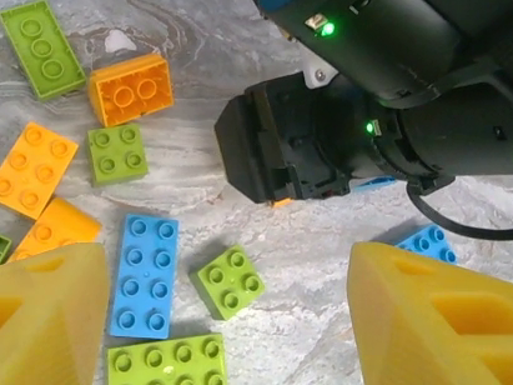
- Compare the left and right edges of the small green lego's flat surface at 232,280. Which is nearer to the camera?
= left
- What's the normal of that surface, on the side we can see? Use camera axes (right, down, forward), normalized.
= (0.37, -0.23, -0.90)
